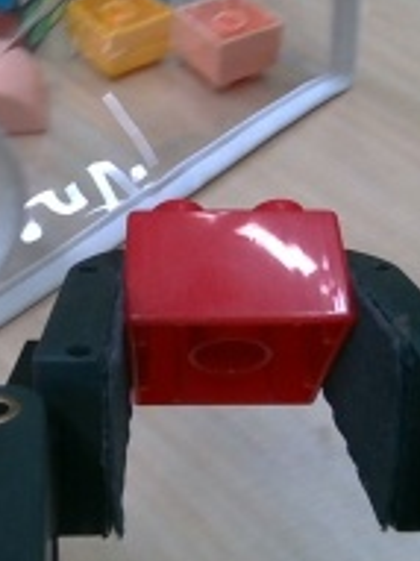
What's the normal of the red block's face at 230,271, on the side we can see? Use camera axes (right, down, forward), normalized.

x=0.03, y=-0.49, z=-0.87

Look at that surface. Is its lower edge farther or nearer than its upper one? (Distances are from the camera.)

nearer

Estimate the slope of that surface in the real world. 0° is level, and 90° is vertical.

9 degrees

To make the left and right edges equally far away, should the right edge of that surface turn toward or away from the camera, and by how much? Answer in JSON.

{"turn": "toward", "degrees": 4}

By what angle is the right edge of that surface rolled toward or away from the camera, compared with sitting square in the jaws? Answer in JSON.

{"direction": "toward", "degrees": 1}

